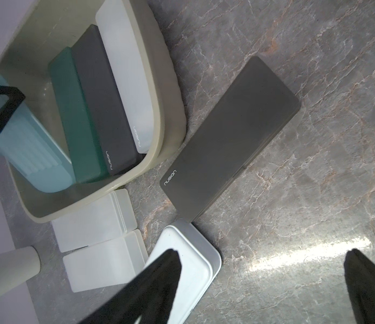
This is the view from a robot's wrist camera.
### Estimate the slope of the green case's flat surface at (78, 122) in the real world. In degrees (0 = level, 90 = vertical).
0 deg.

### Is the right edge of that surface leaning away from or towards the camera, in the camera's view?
Towards the camera.

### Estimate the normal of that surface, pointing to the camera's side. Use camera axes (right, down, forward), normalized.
(-0.66, 0.10, -0.74)

